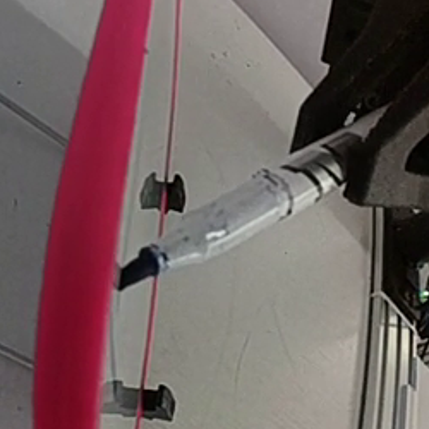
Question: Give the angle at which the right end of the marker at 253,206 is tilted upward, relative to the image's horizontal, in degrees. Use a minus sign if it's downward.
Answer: 31

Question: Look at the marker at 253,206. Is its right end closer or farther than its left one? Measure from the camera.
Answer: Farther.

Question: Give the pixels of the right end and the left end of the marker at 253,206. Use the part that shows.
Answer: 386,123 and 116,284

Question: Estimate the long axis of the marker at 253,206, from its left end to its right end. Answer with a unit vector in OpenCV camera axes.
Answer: [0.73, -0.41, 0.55]

